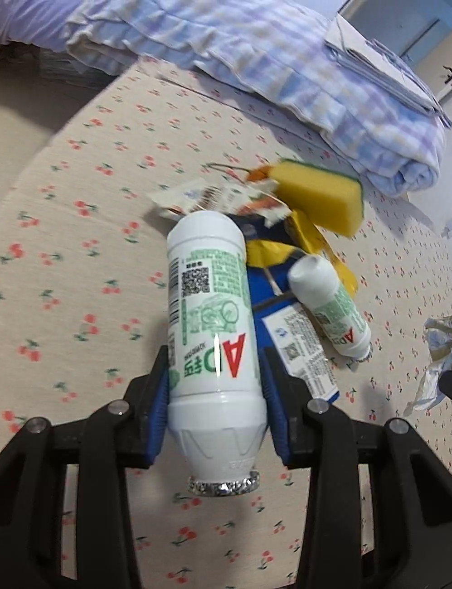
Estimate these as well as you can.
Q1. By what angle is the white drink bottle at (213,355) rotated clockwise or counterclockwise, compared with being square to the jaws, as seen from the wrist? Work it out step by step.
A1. Ends: upper (202,211); lower (225,496)
Axis, lower to upper (right, down, forward): (-0.10, -0.90, 0.42)
Fingers: (-0.04, -0.30, 0.95)
Result: counterclockwise by 7 degrees

